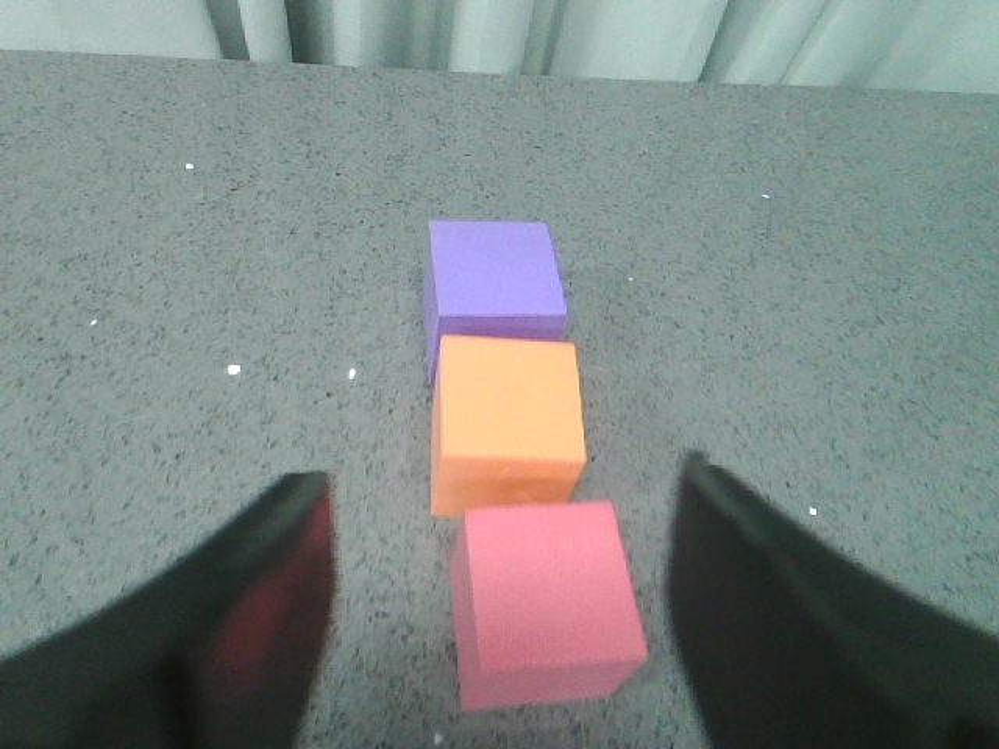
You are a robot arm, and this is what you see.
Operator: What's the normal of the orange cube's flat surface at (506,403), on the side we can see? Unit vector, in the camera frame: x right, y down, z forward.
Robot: x=0.13, y=-0.55, z=-0.82
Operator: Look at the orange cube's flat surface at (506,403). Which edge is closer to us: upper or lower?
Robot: lower
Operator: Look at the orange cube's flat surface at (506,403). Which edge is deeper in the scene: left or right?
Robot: right
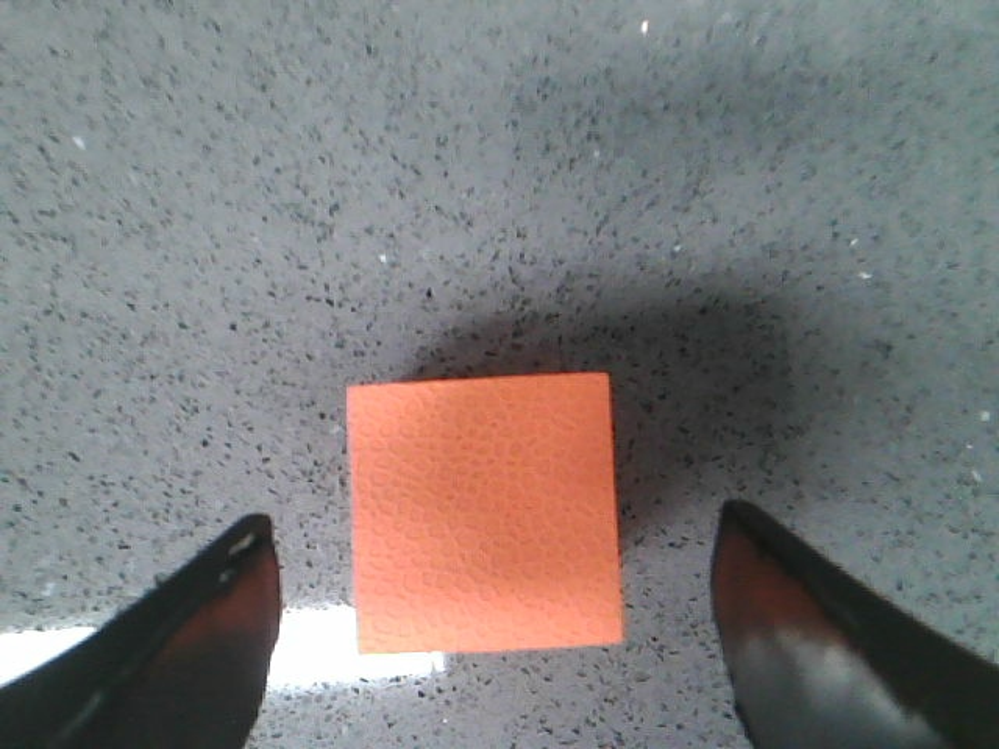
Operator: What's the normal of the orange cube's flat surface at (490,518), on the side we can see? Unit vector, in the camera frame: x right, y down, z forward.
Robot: x=0.04, y=-0.07, z=-1.00
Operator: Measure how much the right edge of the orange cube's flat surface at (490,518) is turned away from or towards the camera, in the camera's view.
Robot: 2 degrees away
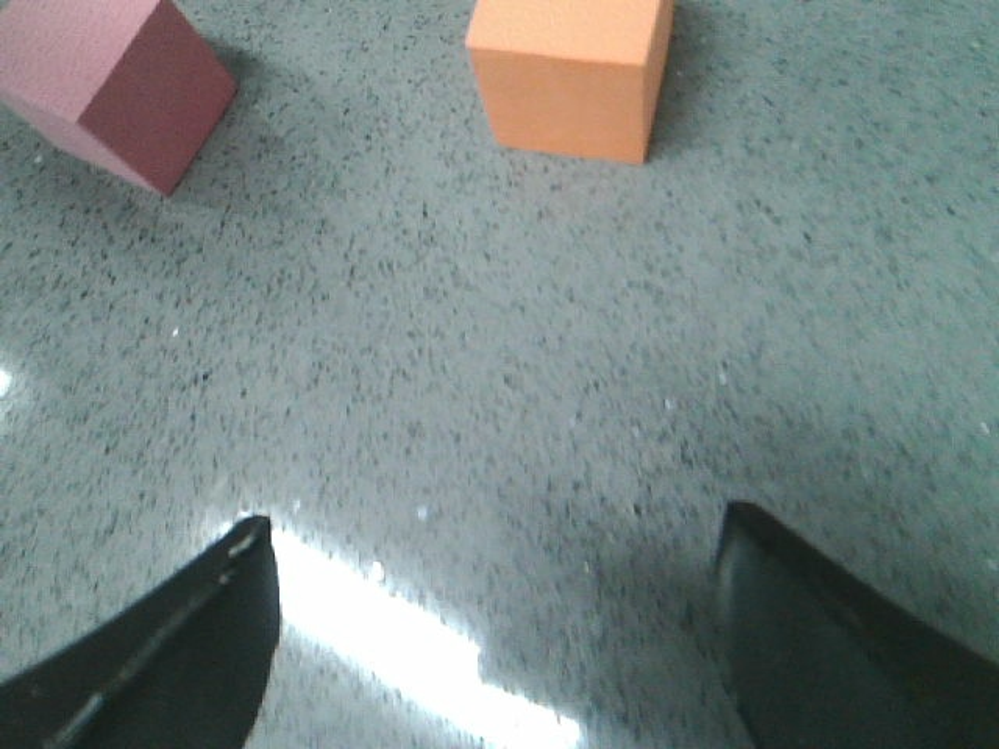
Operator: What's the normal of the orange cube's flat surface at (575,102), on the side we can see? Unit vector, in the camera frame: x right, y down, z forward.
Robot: x=-0.23, y=0.95, z=-0.20
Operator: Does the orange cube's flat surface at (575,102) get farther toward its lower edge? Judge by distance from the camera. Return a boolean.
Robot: true
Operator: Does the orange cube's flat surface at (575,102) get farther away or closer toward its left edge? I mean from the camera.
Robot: farther away
